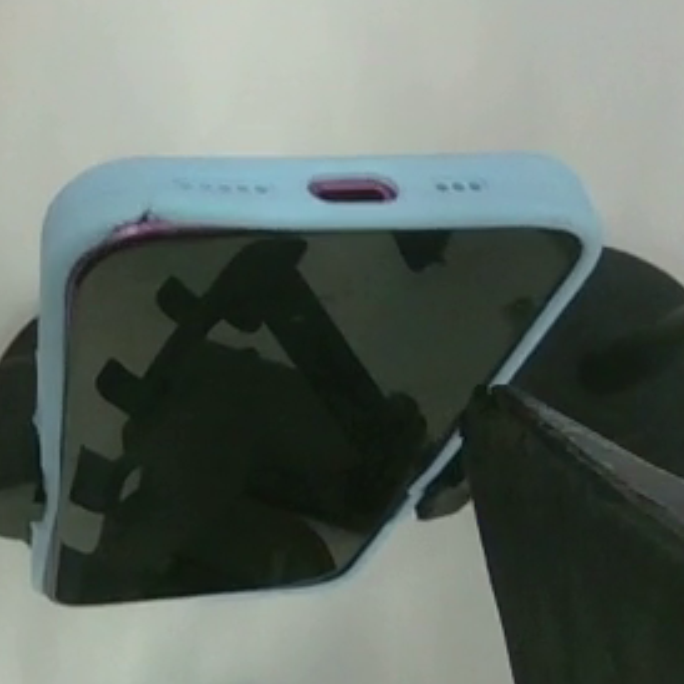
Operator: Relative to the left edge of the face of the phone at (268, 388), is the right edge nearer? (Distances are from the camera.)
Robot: No
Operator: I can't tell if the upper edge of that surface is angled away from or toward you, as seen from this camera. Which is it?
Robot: Toward me
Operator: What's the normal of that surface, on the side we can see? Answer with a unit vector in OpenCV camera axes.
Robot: x=0.22, y=0.85, z=-0.47
